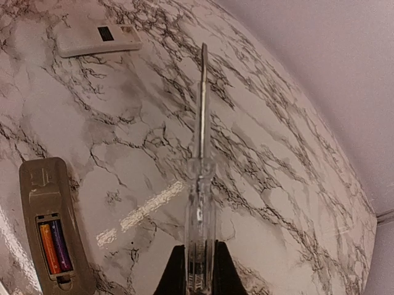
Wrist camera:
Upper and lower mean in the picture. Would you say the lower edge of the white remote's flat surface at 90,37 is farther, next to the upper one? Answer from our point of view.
No
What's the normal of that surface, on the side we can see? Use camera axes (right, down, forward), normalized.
(0.45, -0.39, -0.80)
